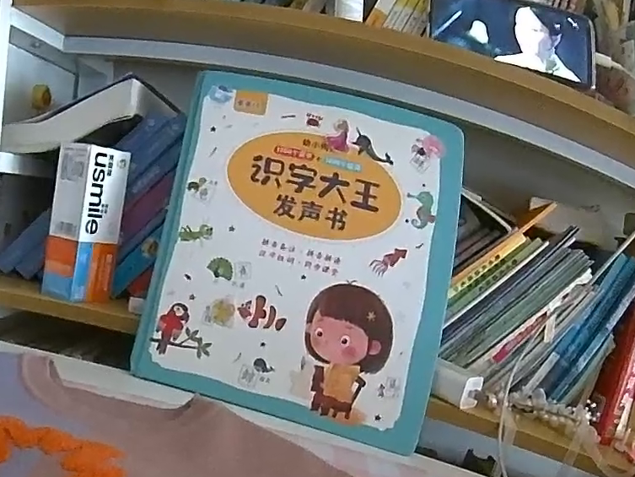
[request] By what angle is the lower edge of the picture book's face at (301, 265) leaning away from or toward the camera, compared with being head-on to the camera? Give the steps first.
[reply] Normal (right, down, forward): [0.05, -0.29, -0.96]
Result: 15 deg toward.
